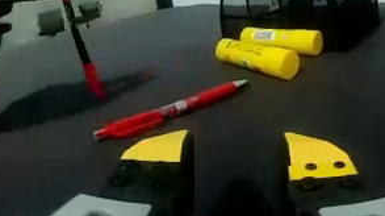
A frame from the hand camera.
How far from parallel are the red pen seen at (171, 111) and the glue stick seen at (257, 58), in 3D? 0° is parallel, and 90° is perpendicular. 85°
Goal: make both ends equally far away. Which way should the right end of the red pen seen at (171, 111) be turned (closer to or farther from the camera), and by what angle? turn it 15° closer to the camera
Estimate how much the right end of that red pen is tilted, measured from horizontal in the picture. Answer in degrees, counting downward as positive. -20
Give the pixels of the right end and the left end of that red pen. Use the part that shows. (246, 81) and (94, 137)
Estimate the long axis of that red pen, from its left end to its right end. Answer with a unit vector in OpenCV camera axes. x=0.88, y=-0.36, z=0.31
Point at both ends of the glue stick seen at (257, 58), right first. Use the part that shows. (298, 67) and (216, 47)
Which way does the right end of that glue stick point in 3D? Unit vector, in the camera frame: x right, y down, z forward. x=0.51, y=0.32, z=-0.80
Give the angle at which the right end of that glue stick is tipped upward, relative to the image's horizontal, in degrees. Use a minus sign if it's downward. -13
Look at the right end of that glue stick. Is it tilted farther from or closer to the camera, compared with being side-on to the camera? closer to the camera
